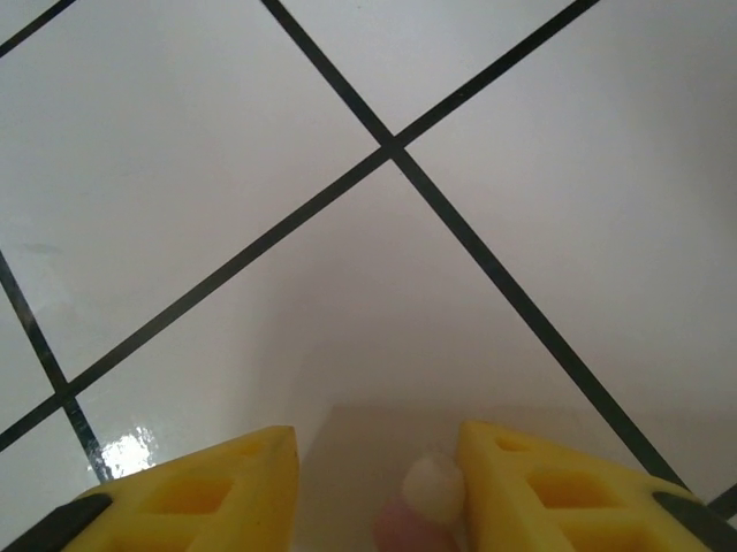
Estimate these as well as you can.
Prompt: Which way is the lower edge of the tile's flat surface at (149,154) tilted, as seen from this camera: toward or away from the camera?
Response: Toward.

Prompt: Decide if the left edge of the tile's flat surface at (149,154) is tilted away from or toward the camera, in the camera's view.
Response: Away.

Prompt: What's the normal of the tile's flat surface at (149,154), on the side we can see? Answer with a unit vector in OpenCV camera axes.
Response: (-0.15, -0.19, -0.97)

